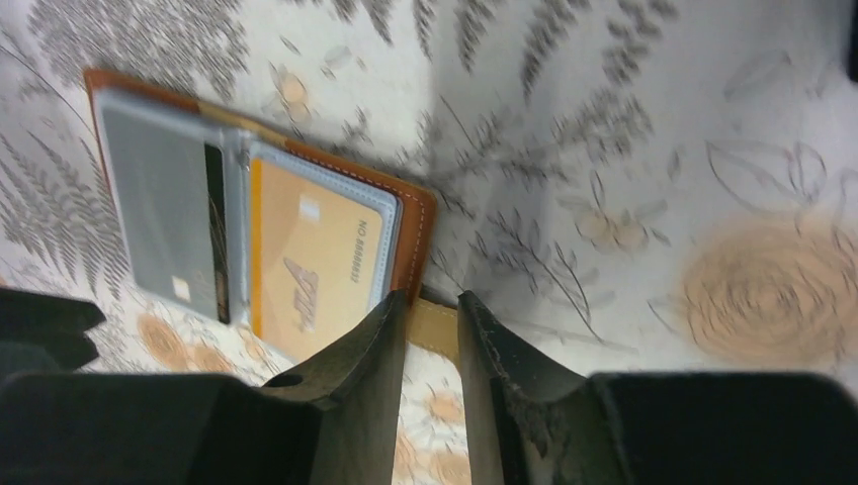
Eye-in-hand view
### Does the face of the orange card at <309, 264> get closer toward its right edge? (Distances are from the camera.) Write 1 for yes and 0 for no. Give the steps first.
Normal (right, down, forward): (-0.41, 0.40, -0.82)
Result: 1

